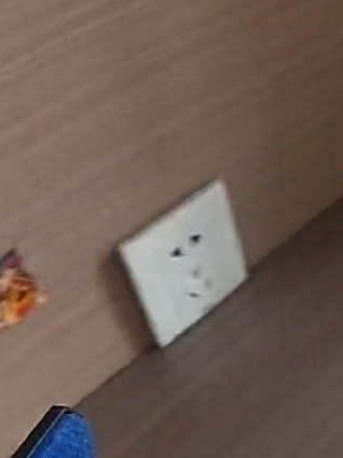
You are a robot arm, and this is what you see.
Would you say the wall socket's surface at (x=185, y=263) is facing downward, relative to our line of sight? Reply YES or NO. YES
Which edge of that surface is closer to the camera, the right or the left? left
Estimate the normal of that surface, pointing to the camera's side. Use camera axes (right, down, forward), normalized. [0.60, 0.27, -0.75]
